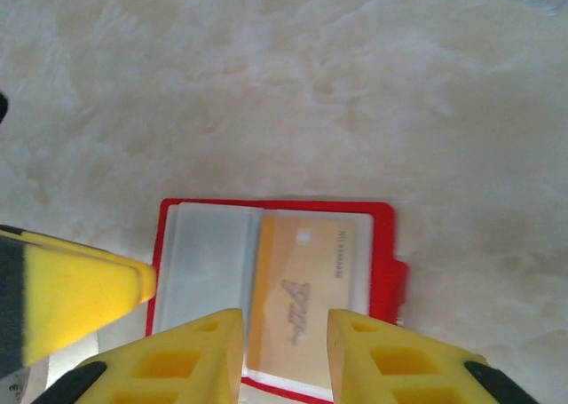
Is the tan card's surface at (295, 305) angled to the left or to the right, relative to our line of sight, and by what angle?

24 degrees left

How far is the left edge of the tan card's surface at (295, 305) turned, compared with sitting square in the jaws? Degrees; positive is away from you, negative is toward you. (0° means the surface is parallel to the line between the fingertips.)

26

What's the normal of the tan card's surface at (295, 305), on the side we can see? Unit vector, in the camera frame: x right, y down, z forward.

x=-0.43, y=-0.18, z=-0.88

